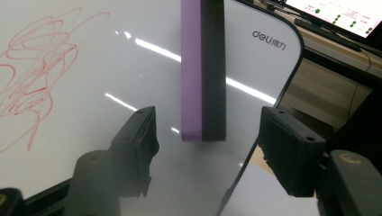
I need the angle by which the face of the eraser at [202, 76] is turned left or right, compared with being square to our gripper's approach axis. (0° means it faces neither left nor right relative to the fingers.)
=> 4 deg left
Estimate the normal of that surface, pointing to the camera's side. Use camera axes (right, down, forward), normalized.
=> [-0.05, 0.01, -1.00]
